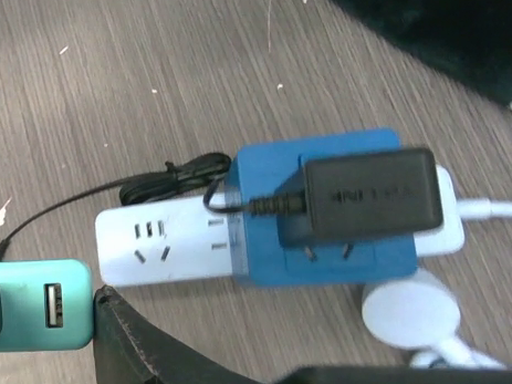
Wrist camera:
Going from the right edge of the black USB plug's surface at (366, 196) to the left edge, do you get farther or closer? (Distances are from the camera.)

closer

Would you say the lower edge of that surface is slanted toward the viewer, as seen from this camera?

yes

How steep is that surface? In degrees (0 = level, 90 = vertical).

7°

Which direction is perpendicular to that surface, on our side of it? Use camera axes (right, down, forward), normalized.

(0.07, -0.16, -0.98)

